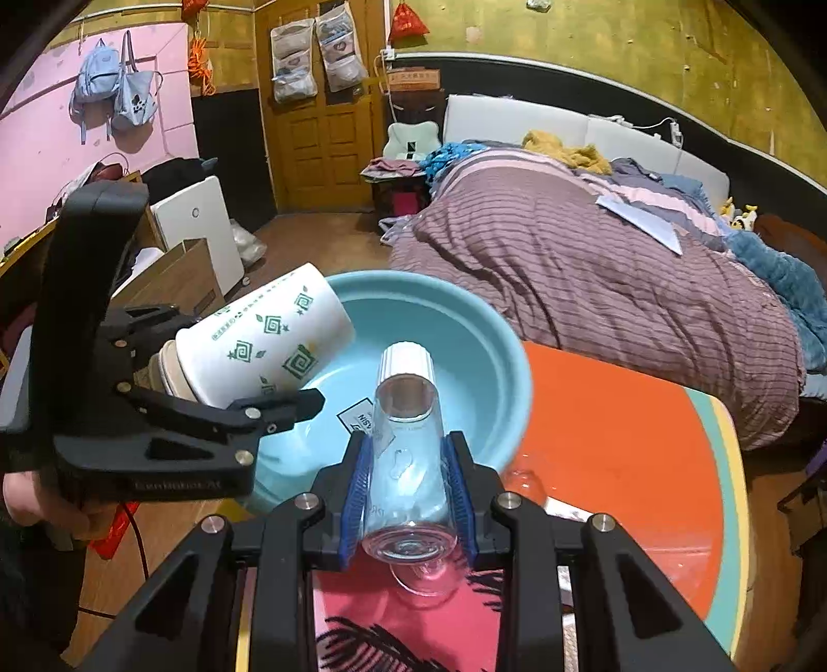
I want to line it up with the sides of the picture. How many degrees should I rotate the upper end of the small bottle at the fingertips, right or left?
Turn it 1° right

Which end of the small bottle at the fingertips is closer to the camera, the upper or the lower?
Lower

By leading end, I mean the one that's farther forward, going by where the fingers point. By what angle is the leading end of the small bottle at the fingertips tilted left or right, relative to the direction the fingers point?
0°

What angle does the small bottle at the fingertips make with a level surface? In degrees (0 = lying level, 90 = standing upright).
7°

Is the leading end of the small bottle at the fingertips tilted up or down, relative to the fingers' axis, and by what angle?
23° up

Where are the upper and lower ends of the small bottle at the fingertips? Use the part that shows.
(407,342) and (409,564)

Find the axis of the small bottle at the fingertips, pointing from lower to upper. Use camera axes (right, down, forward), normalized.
x=-0.02, y=-0.56, z=0.83

